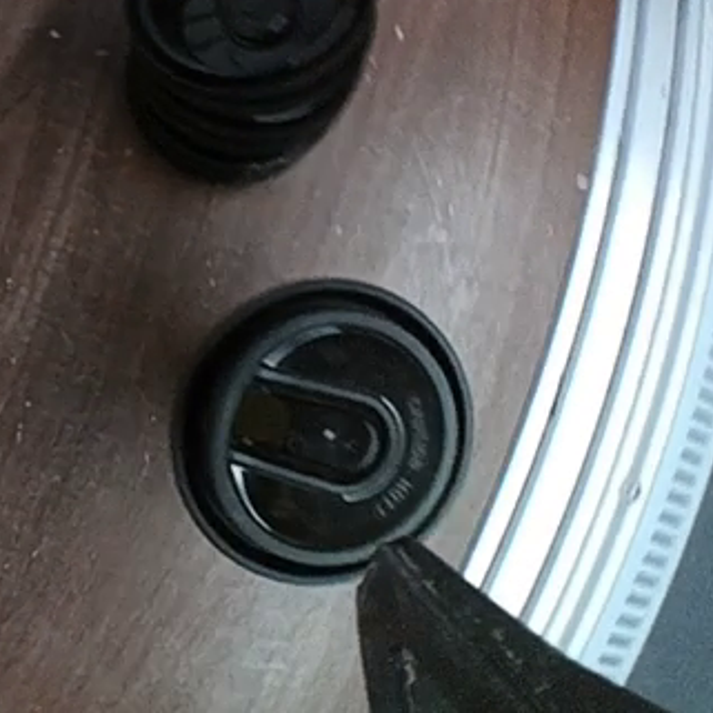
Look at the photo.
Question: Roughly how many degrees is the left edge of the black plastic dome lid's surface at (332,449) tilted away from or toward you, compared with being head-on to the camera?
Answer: Toward by 13 degrees.

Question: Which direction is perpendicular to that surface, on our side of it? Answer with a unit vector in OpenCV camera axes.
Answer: x=0.26, y=-0.03, z=-0.97

